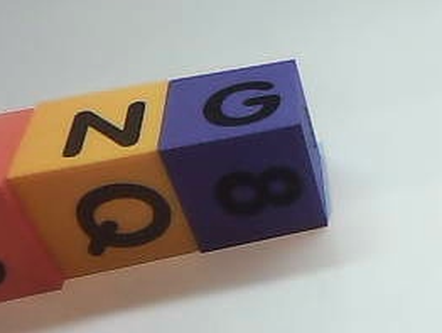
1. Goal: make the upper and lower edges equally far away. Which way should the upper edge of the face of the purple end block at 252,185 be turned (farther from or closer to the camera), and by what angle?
Turn it farther from the camera by 36 degrees.
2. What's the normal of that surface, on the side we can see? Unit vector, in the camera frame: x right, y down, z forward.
[-0.05, 0.57, -0.82]
